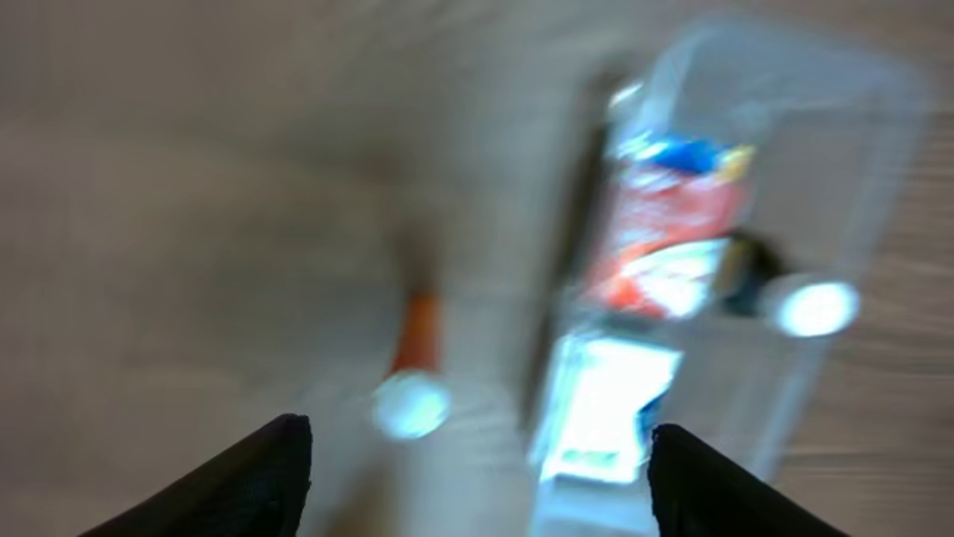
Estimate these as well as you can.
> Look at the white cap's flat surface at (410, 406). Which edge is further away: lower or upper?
Lower
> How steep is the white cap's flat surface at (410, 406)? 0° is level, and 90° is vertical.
2°
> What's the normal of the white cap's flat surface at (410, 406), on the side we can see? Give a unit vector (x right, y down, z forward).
[0.08, 0.26, -0.96]
